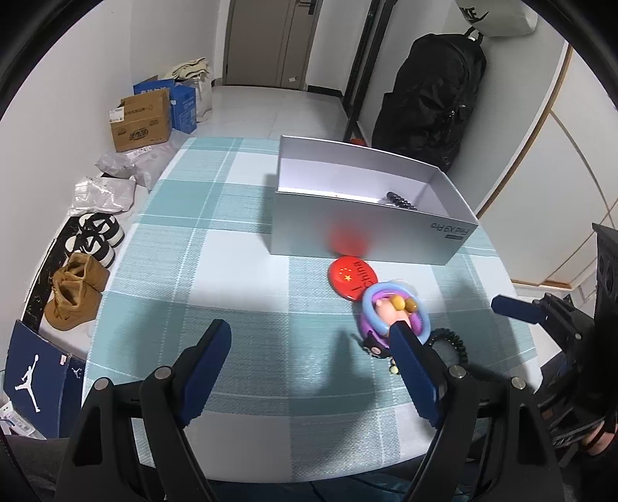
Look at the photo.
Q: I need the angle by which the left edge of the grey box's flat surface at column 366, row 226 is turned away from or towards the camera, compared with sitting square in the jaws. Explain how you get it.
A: Normal (right, down, forward): [0.06, 0.78, -0.63]
Line between the fingertips: [1.00, 0.01, 0.01]
Result: Towards the camera by 3°
